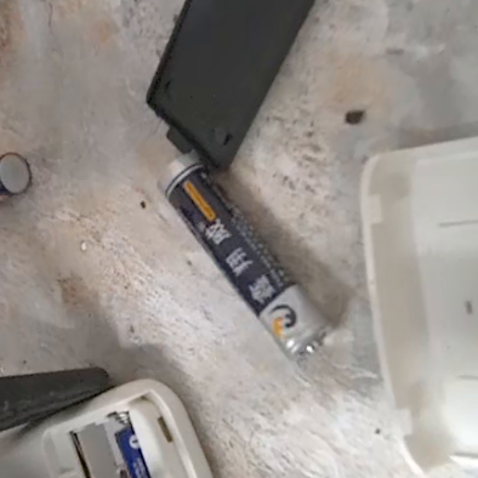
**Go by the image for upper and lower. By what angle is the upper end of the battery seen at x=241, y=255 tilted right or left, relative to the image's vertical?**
38° left

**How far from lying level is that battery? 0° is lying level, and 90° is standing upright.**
8°

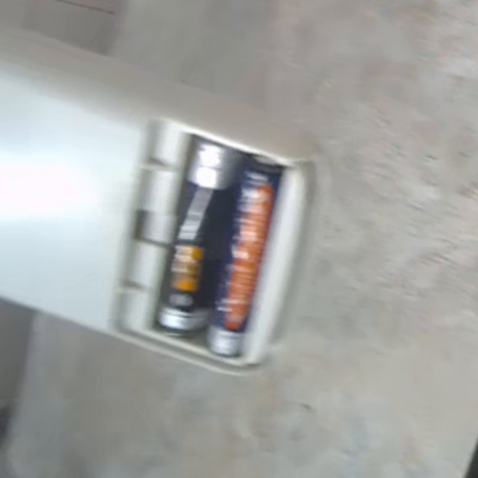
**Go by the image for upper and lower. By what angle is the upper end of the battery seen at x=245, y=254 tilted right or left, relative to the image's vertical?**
12° right

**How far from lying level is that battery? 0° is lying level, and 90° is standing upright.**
10°

